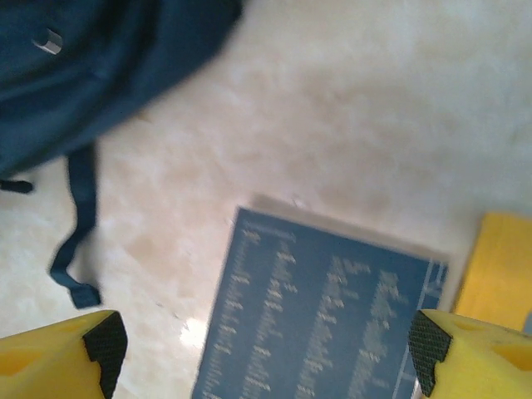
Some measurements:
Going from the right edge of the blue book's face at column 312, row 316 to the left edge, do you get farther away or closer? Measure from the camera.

Farther away

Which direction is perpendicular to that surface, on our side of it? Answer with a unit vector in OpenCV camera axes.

[-0.29, -0.05, -0.96]

